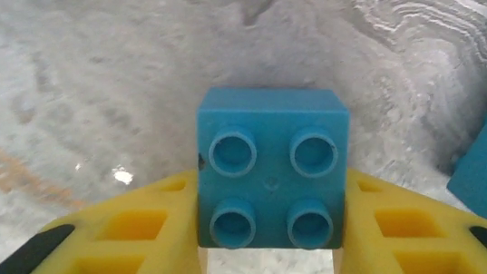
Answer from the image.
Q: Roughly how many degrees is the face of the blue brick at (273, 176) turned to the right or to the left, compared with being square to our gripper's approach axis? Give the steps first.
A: Normal (right, down, forward): [-0.03, 0.33, -0.94]
Fingers: [0.06, -0.62, 0.78]
Result: to the right by 2 degrees
